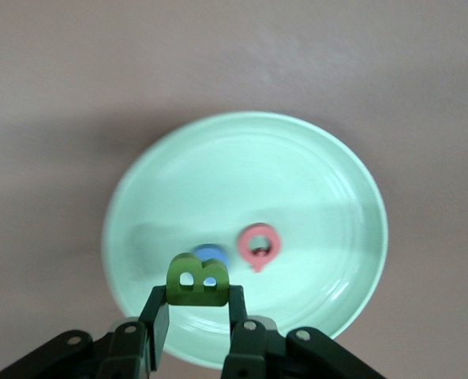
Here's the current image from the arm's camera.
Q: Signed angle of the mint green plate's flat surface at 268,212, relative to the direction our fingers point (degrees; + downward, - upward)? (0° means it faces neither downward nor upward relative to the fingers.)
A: 9
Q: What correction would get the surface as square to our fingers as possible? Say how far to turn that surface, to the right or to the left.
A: 0°
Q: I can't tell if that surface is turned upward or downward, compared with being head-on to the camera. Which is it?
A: down
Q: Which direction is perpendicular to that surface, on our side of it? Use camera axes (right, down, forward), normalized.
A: [0.06, 0.27, -0.96]
